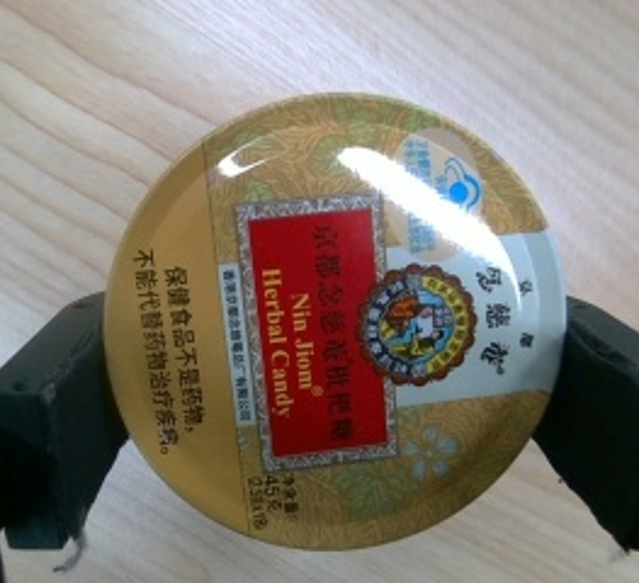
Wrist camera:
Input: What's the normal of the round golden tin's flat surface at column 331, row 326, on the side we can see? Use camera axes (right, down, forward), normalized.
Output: (0.13, 0.16, -0.98)
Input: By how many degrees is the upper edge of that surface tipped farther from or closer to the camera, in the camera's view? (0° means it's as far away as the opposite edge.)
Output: 13 degrees closer
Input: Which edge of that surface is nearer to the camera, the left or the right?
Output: Left
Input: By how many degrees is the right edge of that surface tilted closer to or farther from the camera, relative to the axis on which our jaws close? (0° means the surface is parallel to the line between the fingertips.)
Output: 3 degrees farther
